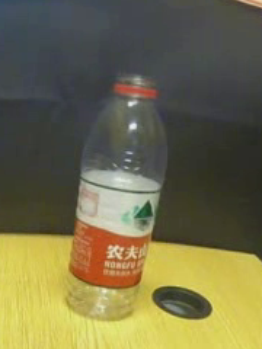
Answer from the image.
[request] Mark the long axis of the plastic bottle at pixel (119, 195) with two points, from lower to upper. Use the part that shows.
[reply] (97, 318) and (135, 75)
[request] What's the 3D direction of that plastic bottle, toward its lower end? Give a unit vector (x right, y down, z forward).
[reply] (-0.16, 0.99, 0.04)
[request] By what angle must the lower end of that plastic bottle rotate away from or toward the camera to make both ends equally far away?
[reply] turn it toward the camera by 6°
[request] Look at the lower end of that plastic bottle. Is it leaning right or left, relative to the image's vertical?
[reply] left
